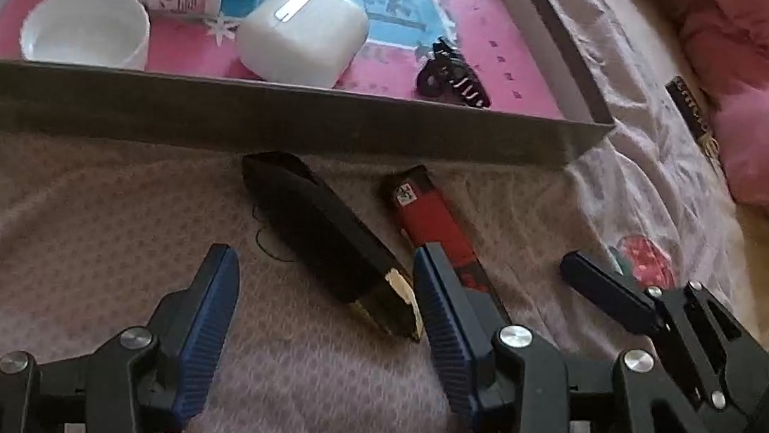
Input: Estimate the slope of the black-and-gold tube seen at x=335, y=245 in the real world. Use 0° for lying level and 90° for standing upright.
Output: 2 degrees
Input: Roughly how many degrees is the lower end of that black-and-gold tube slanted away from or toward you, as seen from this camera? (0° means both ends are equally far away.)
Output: 5 degrees away
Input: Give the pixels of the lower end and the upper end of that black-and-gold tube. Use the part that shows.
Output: x=422, y=335 and x=249, y=152
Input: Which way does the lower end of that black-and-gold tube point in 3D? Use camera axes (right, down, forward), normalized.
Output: [0.68, 0.72, 0.11]
